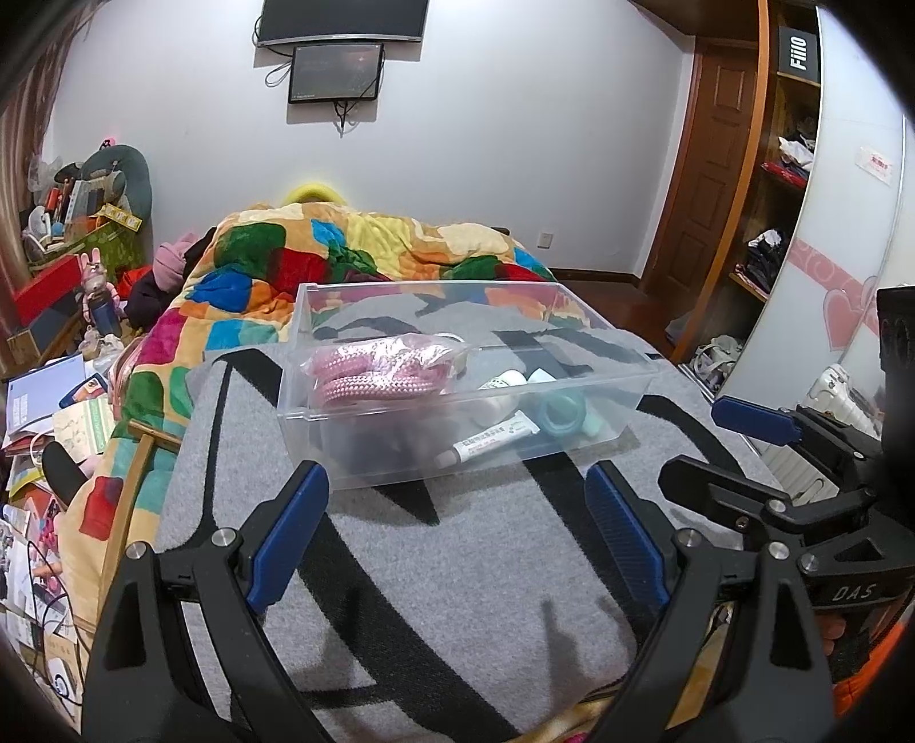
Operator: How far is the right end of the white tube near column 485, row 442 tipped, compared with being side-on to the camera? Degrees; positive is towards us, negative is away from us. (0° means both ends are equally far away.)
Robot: 1
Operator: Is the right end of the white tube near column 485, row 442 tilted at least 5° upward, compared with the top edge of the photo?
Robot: yes
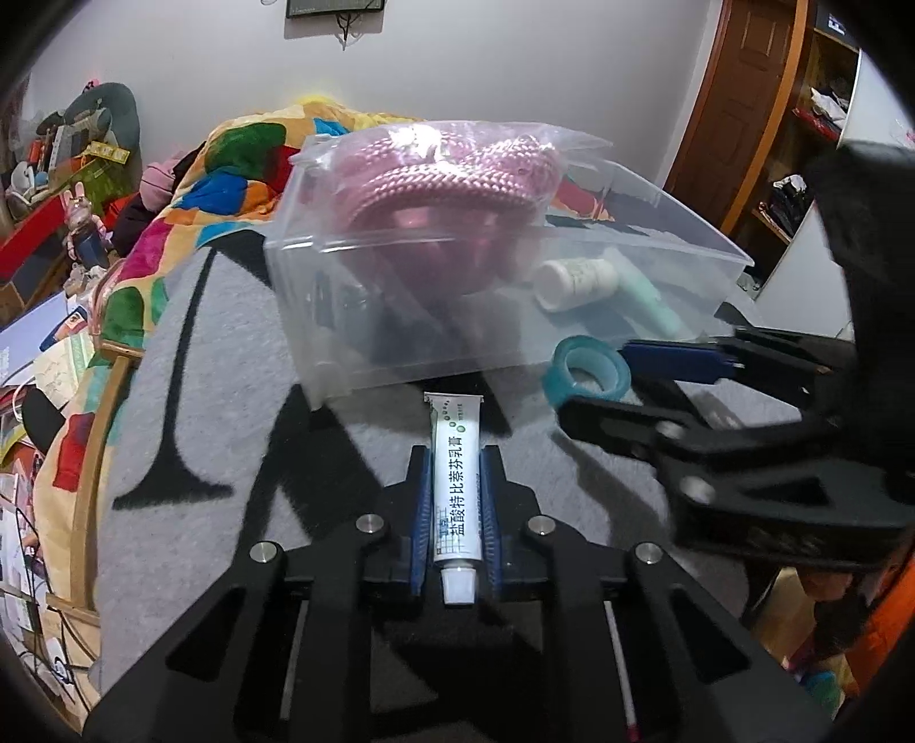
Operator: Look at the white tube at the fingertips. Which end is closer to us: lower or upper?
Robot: lower
